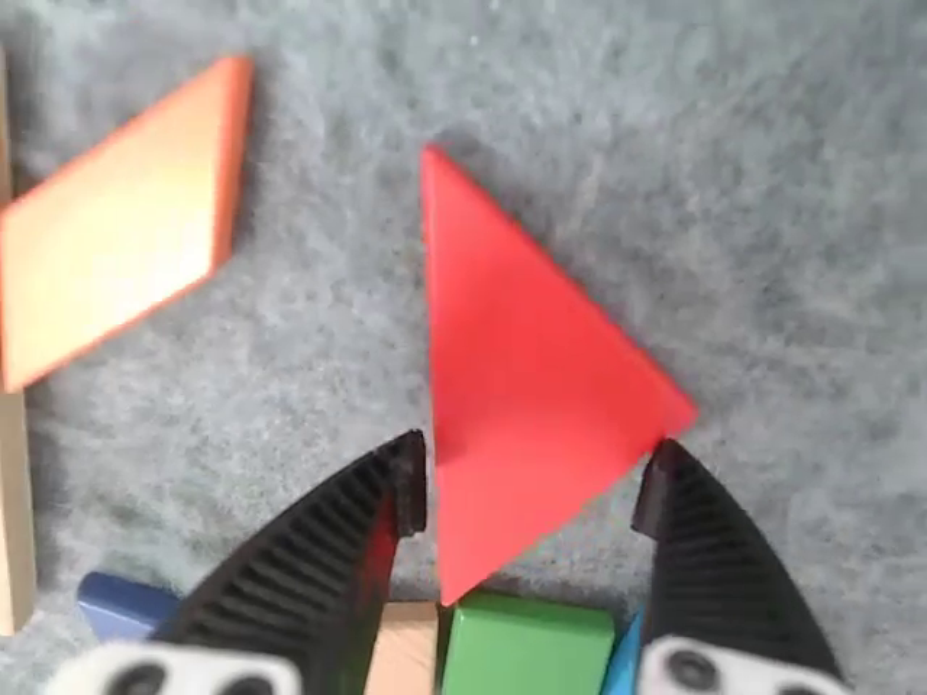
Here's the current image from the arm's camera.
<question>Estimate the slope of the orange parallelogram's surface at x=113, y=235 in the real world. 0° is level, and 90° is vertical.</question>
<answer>0°</answer>
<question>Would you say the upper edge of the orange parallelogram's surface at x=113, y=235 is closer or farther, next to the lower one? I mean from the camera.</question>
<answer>Closer</answer>
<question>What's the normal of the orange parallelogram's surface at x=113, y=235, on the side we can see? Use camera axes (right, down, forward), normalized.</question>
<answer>[-0.05, 0.40, -0.92]</answer>
